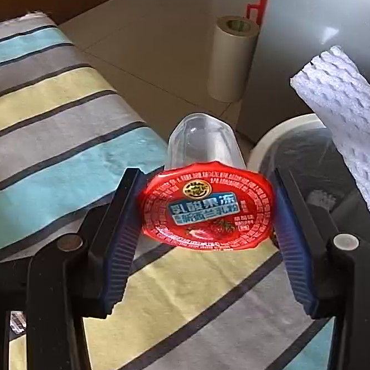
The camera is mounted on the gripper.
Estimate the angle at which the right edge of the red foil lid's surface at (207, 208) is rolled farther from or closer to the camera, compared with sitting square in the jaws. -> 1 degree closer
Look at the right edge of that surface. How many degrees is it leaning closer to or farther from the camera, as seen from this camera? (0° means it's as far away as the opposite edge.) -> 0 degrees
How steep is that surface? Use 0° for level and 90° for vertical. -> 66 degrees
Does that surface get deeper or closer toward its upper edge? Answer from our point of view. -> closer
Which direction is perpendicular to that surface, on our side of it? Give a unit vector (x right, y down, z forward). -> (-0.07, 0.51, -0.86)
